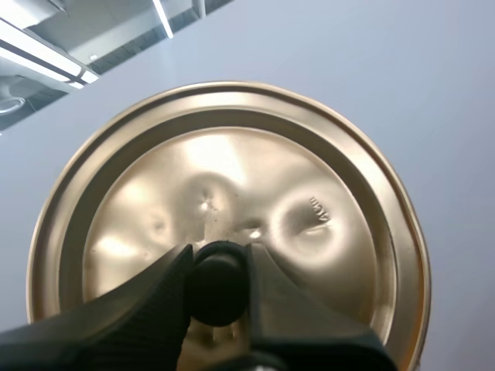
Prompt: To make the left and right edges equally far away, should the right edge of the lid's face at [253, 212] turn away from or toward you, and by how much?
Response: Turn it 2 degrees away from me

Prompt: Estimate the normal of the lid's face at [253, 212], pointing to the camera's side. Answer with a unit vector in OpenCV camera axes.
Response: x=-0.05, y=-0.07, z=-1.00

